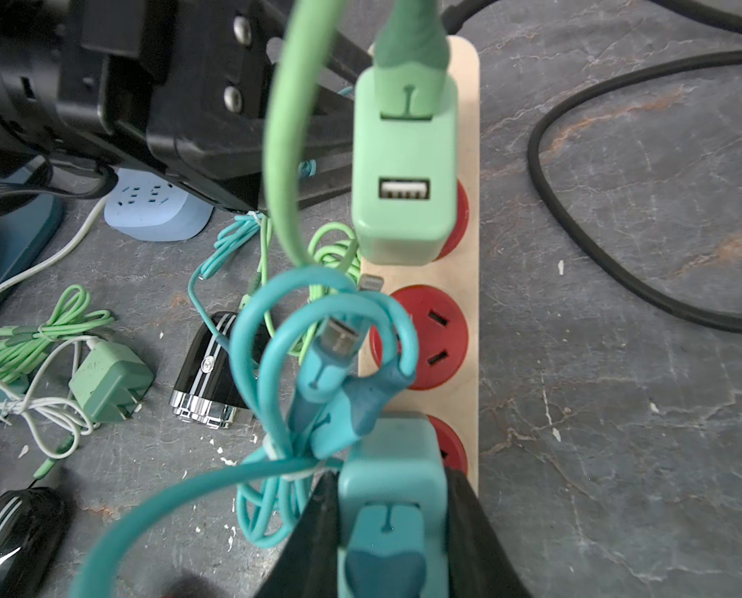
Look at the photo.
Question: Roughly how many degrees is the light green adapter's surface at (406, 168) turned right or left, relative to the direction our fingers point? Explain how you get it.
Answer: Normal (right, down, forward): [-0.08, 0.02, -1.00]
Fingers: [0.06, -0.45, 0.89]
Result: Left by 1°.

